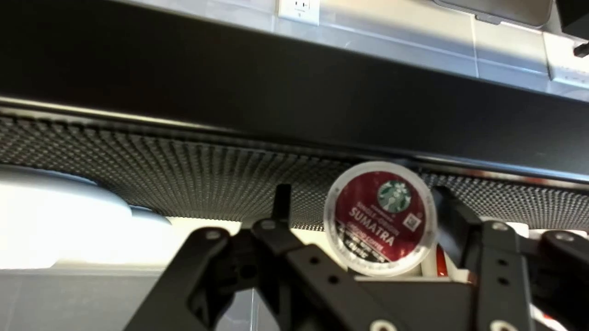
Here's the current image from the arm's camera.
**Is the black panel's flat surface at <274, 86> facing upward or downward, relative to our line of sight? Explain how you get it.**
Normal (right, down, forward): (0.27, -0.17, -0.95)
Result: upward

